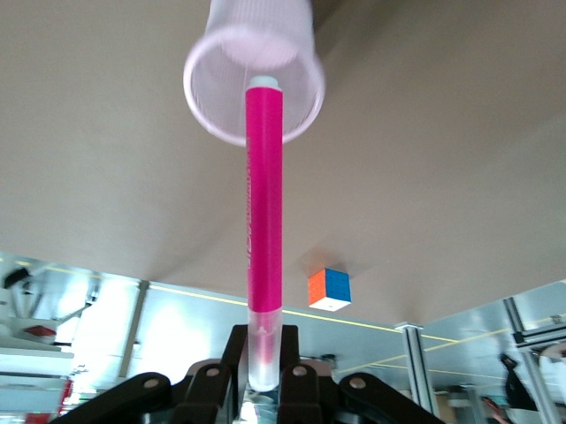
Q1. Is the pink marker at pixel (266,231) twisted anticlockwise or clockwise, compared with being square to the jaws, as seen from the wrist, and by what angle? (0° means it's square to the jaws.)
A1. 2 degrees clockwise

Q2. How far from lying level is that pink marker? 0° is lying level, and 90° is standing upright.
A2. 40 degrees

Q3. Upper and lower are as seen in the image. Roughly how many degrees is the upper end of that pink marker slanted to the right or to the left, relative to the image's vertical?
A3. 0 degrees

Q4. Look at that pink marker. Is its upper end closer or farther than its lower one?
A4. closer

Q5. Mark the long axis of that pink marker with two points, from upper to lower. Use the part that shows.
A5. (267,77) and (265,390)

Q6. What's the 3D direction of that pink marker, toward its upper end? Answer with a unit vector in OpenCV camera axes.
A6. x=0.02, y=-0.96, z=-0.28

